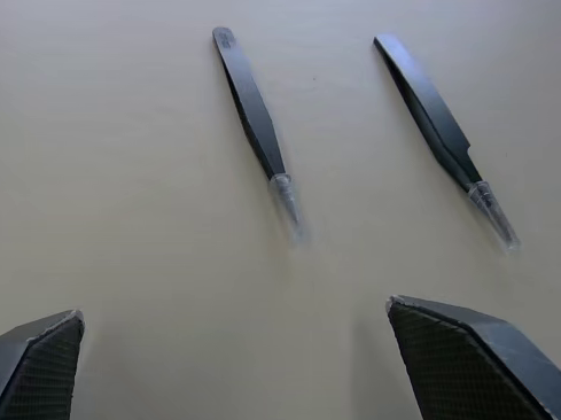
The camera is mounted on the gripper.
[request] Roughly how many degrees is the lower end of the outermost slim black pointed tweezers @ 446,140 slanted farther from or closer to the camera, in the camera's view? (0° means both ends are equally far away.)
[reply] closer to the camera by 35 degrees
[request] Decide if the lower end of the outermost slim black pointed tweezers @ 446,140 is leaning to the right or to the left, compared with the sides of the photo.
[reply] to the right
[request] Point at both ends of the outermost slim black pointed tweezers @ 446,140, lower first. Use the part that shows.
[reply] 512,249 and 381,32
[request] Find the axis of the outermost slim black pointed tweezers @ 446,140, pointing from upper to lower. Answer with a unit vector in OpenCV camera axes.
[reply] [0.26, 0.79, -0.56]
